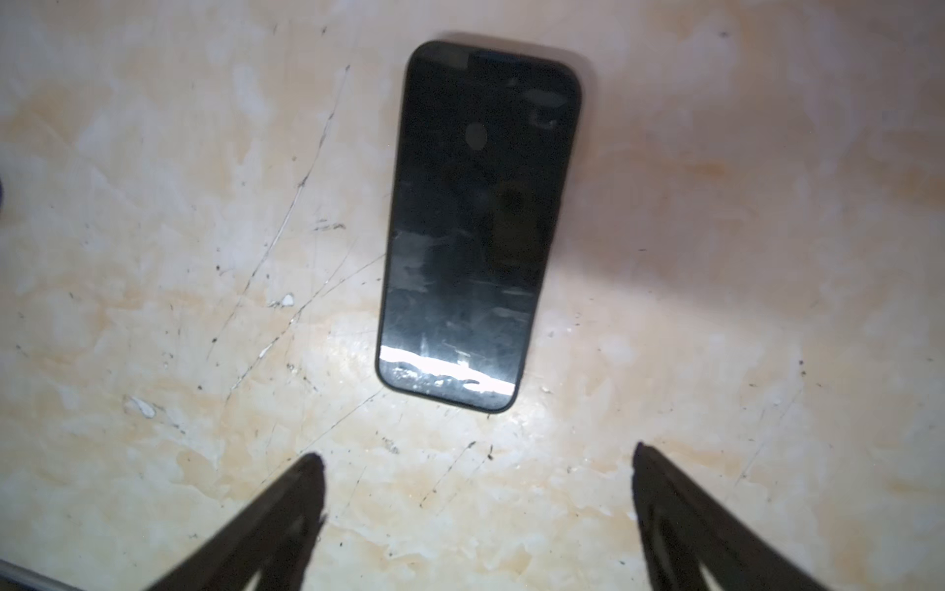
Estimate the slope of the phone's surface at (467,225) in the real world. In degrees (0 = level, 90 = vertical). 1 degree
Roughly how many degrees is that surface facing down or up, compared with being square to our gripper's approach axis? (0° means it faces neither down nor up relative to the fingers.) up by 13 degrees
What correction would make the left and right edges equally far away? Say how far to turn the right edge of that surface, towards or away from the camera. turn it away from the camera by 7 degrees
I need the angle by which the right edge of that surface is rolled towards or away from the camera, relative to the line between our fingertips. towards the camera by 6 degrees
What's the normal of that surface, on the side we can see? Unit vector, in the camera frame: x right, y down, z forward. x=-0.11, y=0.25, z=-0.96
